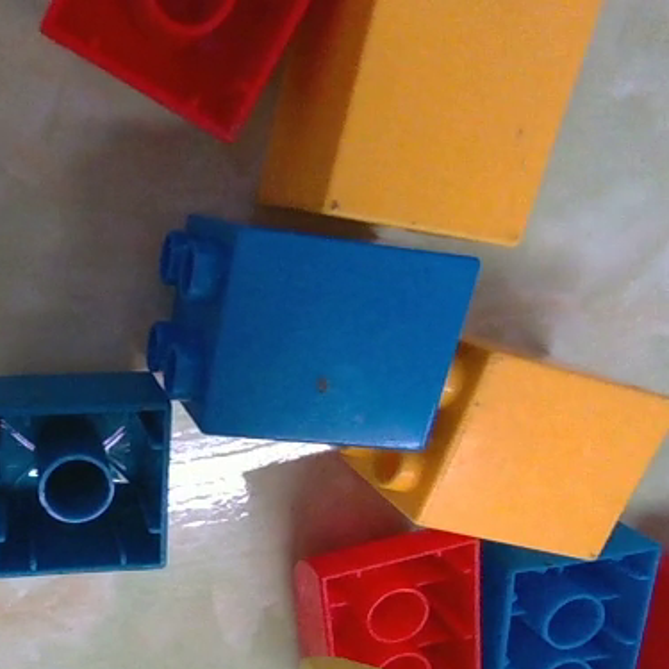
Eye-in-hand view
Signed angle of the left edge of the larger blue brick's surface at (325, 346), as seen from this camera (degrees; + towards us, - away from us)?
23

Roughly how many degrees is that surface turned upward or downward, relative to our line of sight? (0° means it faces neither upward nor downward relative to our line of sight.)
15 deg down

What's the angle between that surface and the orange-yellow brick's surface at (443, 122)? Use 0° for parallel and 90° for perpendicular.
1 deg

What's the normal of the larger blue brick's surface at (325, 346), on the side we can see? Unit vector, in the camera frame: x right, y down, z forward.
x=0.39, y=0.23, z=-0.89

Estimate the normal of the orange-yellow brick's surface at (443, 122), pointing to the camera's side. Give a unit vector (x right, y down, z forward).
x=0.40, y=0.22, z=-0.89

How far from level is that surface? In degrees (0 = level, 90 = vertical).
1 deg

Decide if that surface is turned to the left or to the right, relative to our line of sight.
Right

